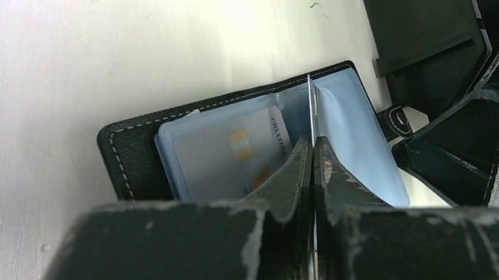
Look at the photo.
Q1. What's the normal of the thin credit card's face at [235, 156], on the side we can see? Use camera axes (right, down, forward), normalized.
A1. (0.47, -0.13, -0.87)

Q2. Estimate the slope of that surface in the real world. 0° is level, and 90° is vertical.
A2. 3 degrees

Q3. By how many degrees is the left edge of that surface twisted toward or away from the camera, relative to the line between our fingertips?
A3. toward by 40 degrees

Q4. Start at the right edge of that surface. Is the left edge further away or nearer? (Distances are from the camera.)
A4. nearer

